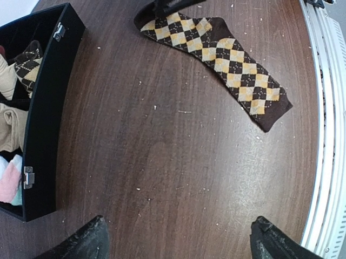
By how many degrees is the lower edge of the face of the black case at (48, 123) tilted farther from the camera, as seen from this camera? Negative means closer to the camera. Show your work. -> Normal (right, down, forward): [1.00, 0.06, -0.03]
Result: 3
